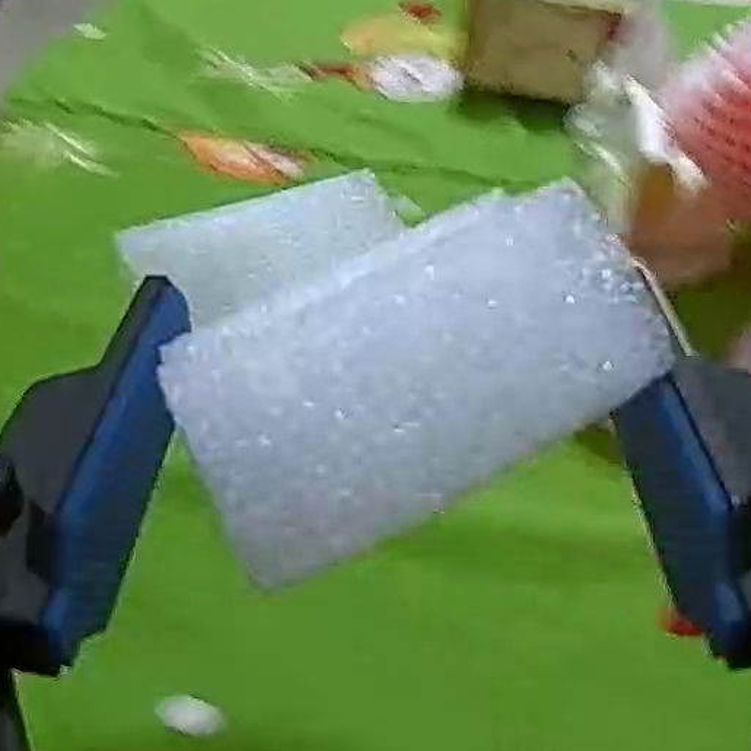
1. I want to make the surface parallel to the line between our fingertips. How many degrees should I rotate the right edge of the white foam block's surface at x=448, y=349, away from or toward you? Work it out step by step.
Normal (right, down, forward): (-0.08, -0.28, -0.96)
Line between the fingertips: (1.00, 0.01, -0.01)
Result: turn it 4 deg away from me
